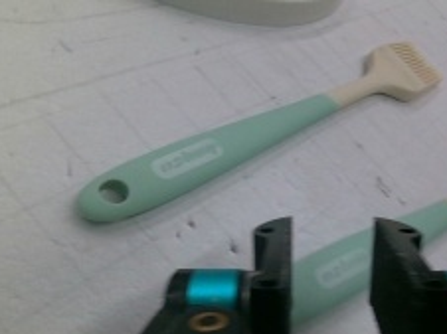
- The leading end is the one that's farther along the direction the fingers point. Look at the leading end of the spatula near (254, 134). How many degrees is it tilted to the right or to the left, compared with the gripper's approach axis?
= Right by 38 degrees.
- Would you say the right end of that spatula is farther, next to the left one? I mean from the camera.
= Yes.
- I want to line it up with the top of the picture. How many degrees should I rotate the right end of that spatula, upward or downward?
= Turn it down by 25 degrees.
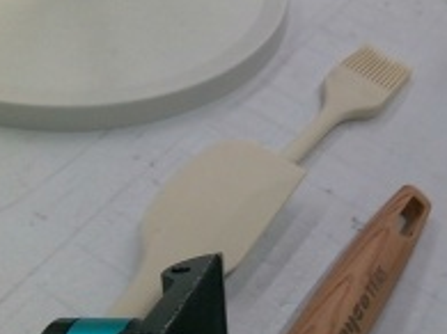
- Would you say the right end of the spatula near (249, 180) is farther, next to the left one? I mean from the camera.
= Yes.
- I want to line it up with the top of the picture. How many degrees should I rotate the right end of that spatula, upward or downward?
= Turn it down by 39 degrees.
